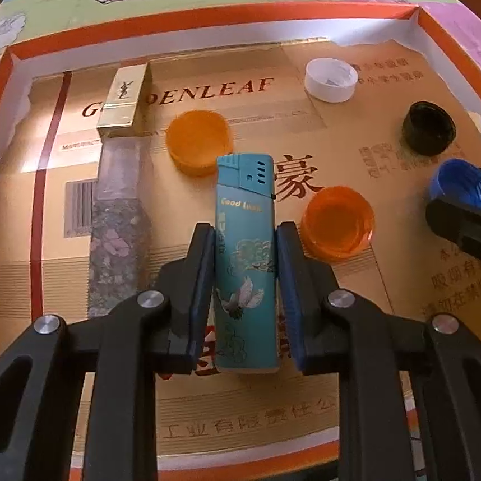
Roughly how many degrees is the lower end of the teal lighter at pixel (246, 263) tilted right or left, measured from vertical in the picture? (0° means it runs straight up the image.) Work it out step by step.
Ends: lower (245, 372); upper (246, 153)
Result: 0 degrees.

